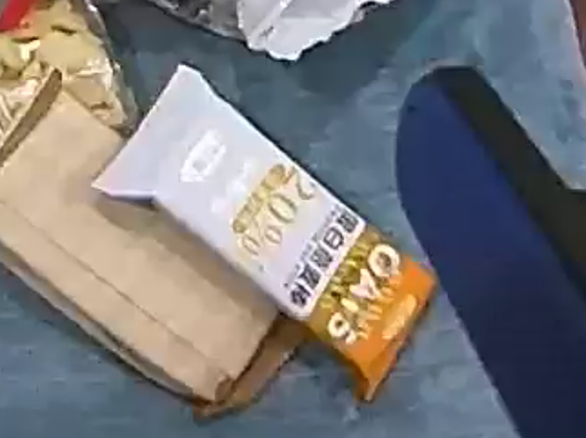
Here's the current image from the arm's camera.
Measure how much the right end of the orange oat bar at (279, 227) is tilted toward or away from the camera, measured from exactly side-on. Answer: 16 degrees away
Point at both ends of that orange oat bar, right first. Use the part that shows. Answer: (418, 342) and (141, 109)
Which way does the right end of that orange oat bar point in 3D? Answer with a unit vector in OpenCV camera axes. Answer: (0.73, 0.63, 0.27)
